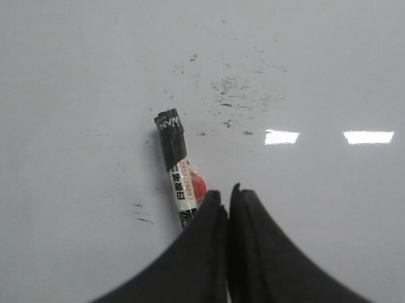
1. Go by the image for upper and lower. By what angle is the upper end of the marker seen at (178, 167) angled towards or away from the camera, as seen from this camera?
1° away.
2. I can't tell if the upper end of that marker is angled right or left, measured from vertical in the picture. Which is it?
Left.
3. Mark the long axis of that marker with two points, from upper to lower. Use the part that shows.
(165, 110) and (191, 226)
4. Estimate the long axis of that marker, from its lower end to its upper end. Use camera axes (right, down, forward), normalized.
(-0.23, -0.97, 0.04)
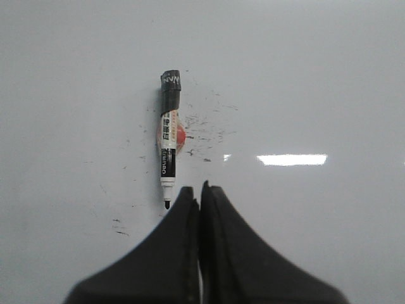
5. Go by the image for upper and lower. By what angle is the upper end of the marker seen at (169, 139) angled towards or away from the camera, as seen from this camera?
6° away.
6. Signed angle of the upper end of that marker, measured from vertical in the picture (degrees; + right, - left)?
2
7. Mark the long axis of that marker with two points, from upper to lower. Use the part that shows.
(171, 70) and (166, 208)
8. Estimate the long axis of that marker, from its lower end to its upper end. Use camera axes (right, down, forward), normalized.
(0.02, -1.00, 0.07)
